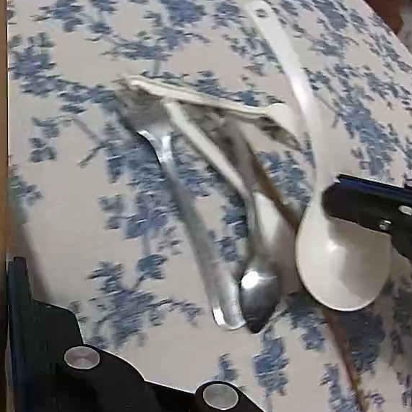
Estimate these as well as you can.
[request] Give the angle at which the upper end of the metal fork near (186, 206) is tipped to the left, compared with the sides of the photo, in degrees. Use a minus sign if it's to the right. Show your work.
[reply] Ends: upper (132, 84); lower (231, 331)
Result: 22
